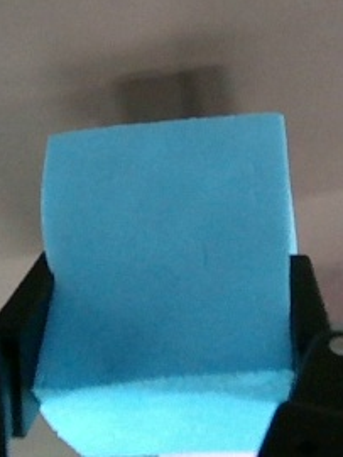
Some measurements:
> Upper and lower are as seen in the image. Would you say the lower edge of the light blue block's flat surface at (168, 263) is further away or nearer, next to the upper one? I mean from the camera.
nearer
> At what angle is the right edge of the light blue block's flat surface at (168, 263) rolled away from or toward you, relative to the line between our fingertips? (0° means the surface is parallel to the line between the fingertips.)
6° toward
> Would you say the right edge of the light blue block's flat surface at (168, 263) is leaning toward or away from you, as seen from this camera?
toward
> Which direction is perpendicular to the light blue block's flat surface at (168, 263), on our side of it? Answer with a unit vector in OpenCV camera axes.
[-0.17, -0.36, -0.92]
